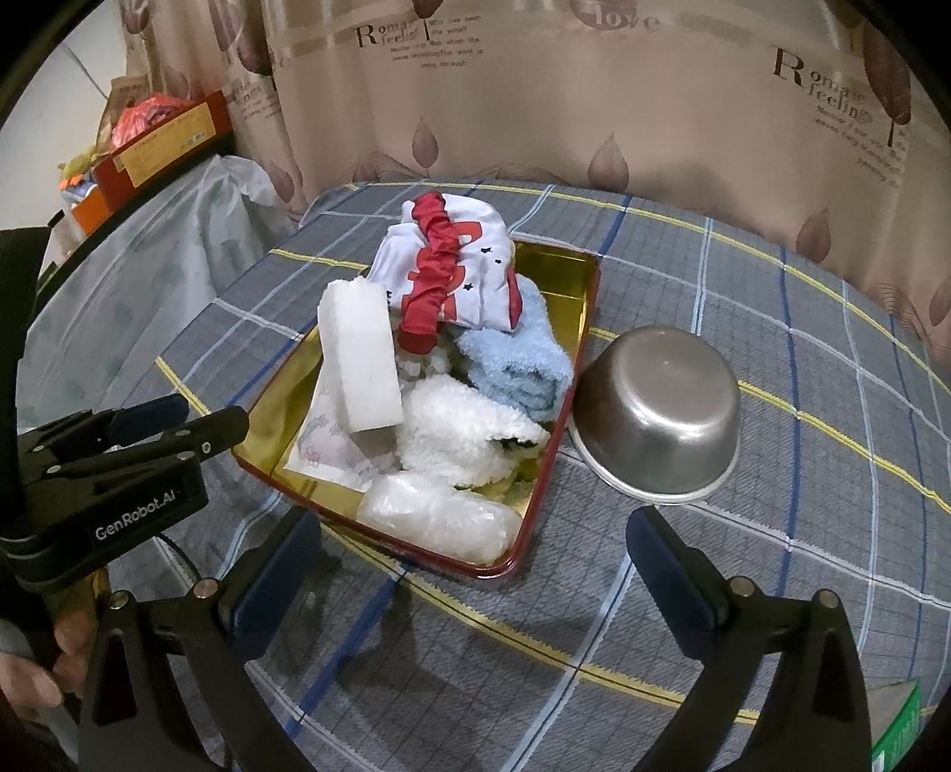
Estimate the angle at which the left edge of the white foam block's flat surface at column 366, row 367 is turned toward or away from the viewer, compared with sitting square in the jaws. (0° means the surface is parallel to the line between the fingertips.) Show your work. Normal (right, down, forward): x=0.37, y=-0.01, z=-0.93
Line between the fingertips: x=1.00, y=0.00, z=0.01
Result: 21° toward
